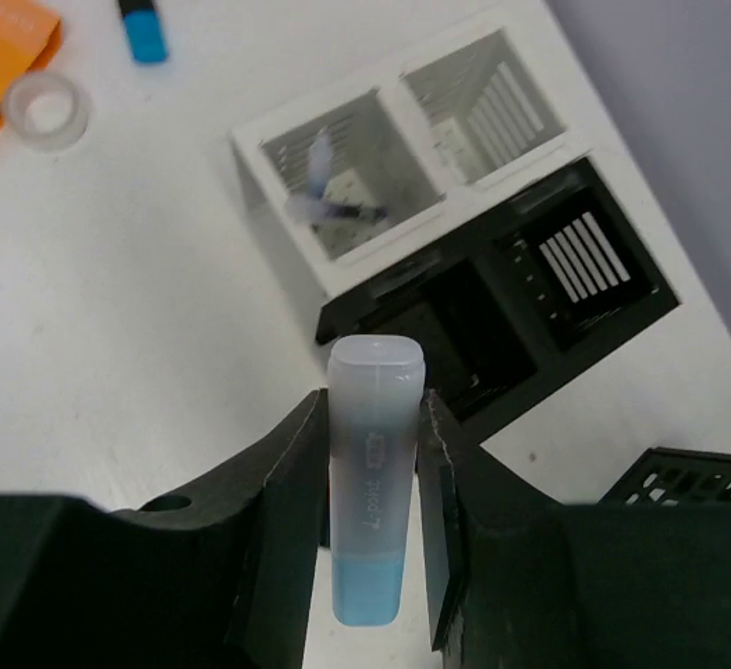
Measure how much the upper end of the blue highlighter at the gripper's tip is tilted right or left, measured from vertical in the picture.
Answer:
Right by 3 degrees
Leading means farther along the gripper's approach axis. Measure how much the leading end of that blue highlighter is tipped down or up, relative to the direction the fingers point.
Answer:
Up by 71 degrees
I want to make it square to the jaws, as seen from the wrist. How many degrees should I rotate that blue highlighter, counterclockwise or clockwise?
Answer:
Turn it counterclockwise by 3 degrees
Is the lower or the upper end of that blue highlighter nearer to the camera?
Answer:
The upper end
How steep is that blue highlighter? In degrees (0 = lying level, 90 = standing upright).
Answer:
40 degrees
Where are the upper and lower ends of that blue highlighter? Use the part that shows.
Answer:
x=376, y=335 and x=362, y=626
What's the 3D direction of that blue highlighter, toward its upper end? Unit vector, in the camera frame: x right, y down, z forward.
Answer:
x=0.03, y=-0.85, z=-0.52
